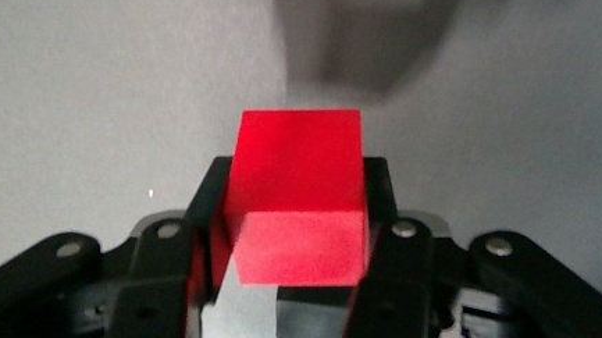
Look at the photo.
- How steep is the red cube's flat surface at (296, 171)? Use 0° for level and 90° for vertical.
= 87 degrees
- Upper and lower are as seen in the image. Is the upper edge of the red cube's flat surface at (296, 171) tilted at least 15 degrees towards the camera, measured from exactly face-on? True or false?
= false
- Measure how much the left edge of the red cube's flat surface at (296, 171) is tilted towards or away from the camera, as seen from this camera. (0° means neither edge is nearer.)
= 4 degrees away from the camera
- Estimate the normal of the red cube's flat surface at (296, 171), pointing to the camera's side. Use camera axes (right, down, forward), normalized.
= [-0.05, -0.60, -0.80]
